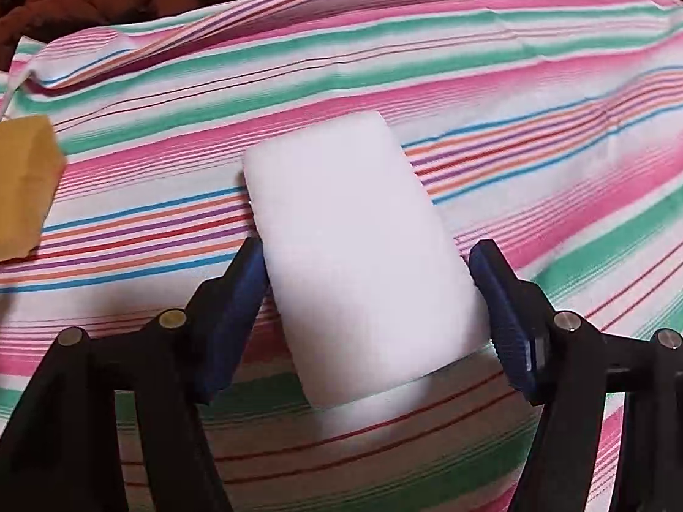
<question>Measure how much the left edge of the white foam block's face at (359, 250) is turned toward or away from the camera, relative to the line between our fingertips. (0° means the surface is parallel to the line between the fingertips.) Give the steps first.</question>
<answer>Normal (right, down, forward): [-0.11, -0.41, -0.90]
Line between the fingertips: [1.00, 0.01, -0.07]
Result: Away by 3°</answer>
